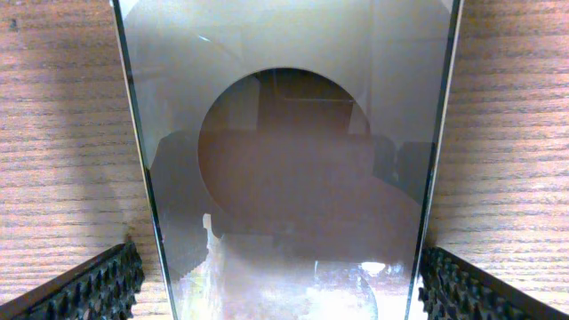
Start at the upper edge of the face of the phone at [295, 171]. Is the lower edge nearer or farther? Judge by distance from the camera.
Farther
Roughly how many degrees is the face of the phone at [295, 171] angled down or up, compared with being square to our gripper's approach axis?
Up by 4 degrees
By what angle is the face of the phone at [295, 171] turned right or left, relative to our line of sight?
0 degrees
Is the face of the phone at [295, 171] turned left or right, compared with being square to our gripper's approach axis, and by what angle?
Left by 1 degree
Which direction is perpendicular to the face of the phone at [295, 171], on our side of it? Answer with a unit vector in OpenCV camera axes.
x=-0.04, y=0.37, z=-0.93
